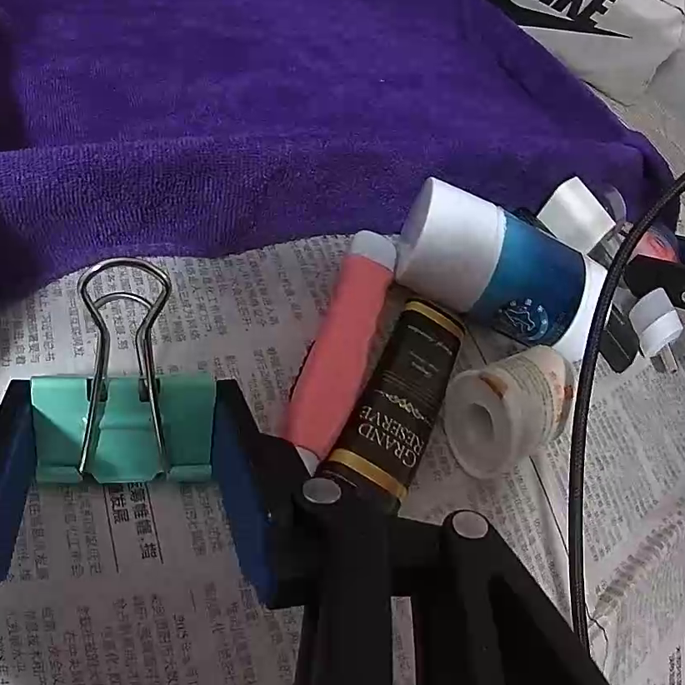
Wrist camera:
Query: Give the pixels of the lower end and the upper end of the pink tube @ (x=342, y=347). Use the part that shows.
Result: (x=300, y=456) and (x=377, y=236)
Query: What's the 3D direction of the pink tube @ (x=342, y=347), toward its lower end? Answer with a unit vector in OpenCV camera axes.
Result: (-0.27, 0.78, -0.57)
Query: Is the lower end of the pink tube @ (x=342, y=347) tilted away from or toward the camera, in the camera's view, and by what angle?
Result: 36° toward the camera.
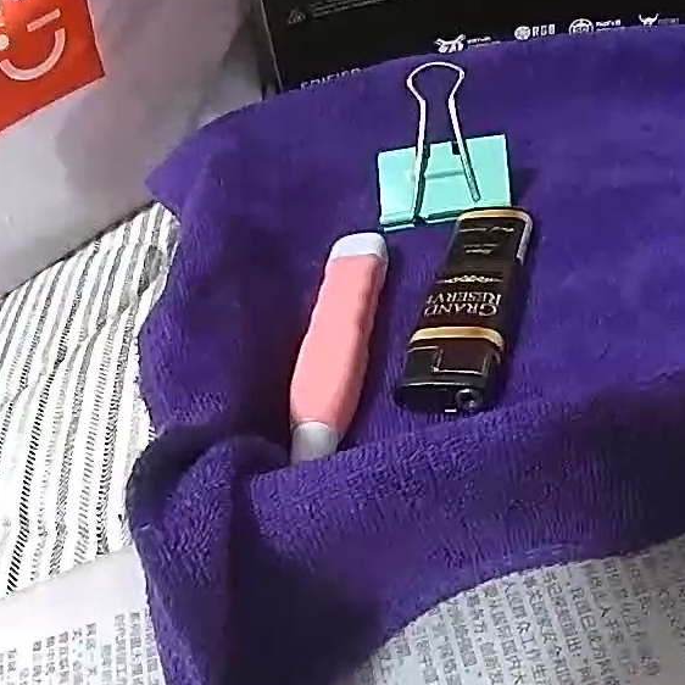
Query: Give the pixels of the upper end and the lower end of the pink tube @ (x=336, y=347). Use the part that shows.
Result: (x=368, y=231) and (x=310, y=465)
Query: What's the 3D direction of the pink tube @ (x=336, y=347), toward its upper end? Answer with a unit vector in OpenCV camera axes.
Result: (0.15, -0.67, 0.73)
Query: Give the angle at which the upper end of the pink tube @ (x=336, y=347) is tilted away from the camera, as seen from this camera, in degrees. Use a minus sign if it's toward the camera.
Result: 48
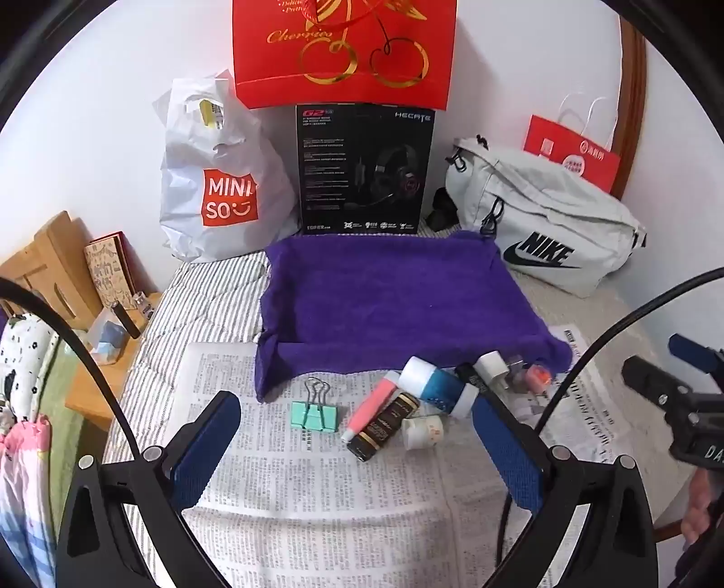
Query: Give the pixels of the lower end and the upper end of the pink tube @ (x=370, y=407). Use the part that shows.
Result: (x=343, y=441) and (x=397, y=372)
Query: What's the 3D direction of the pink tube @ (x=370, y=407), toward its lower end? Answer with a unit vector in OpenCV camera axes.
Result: (-0.58, 0.55, -0.59)
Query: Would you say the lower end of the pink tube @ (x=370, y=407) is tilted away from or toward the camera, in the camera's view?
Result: Toward the camera.
